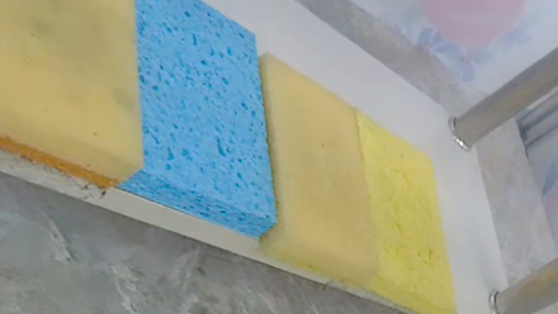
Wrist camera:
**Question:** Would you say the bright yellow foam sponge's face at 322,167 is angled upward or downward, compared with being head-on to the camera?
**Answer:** Up

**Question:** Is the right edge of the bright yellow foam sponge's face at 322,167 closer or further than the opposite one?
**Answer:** Further

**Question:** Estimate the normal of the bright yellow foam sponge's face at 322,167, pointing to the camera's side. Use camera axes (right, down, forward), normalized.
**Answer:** x=0.63, y=-0.50, z=-0.59

